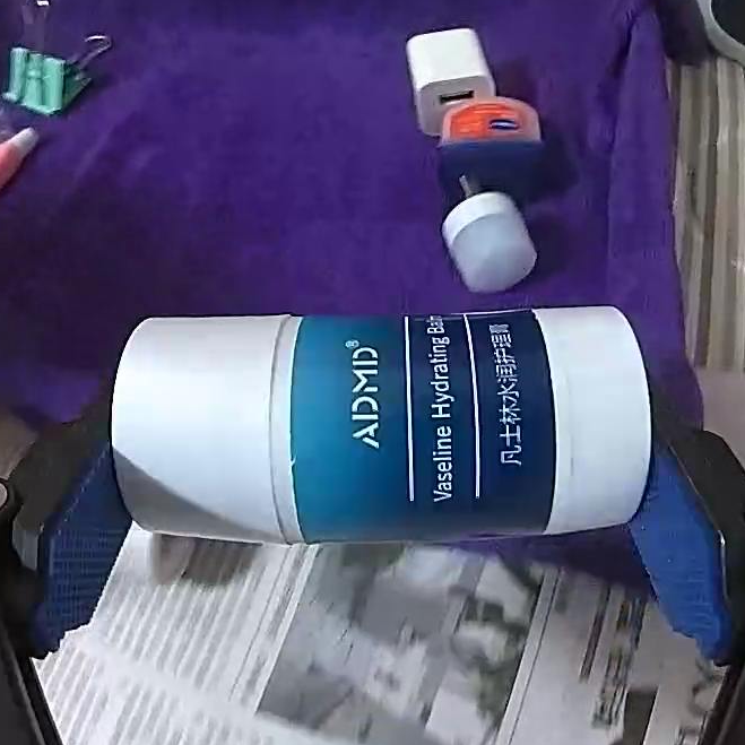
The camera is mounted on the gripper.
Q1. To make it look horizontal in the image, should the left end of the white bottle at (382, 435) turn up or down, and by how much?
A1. 0 degrees.

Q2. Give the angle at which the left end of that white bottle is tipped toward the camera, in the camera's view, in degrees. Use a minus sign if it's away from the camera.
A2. -3

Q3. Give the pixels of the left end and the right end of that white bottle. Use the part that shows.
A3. (112, 424) and (651, 419)

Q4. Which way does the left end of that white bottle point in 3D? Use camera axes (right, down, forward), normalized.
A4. (-1.00, 0.01, 0.05)

